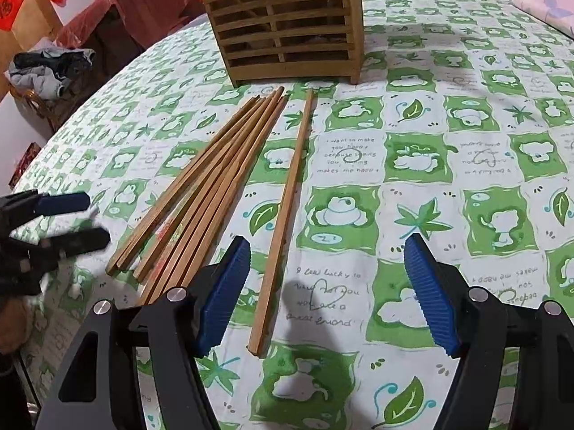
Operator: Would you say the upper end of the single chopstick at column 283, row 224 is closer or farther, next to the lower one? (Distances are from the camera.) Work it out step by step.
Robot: Ends: upper column 314, row 89; lower column 258, row 357
Axis, lower to upper (right, down, forward): (0.18, -0.85, 0.50)
Result: Farther.
